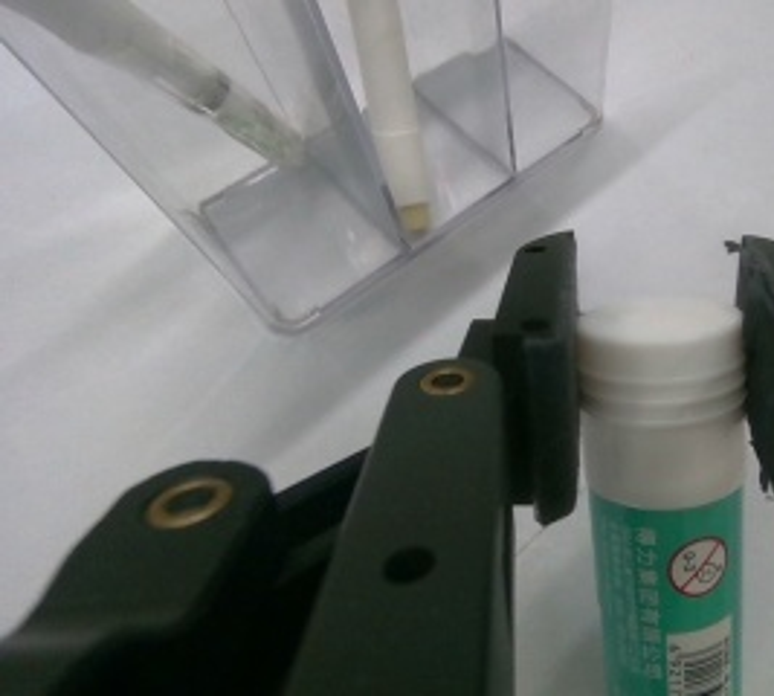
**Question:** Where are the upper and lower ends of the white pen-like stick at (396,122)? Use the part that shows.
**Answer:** (370,0) and (419,231)

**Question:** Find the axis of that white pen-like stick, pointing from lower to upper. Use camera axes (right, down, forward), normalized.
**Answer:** (-0.17, -0.43, -0.89)

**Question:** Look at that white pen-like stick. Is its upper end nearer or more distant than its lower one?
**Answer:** nearer

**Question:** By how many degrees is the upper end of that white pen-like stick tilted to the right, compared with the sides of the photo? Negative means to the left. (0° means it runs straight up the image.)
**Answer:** -12

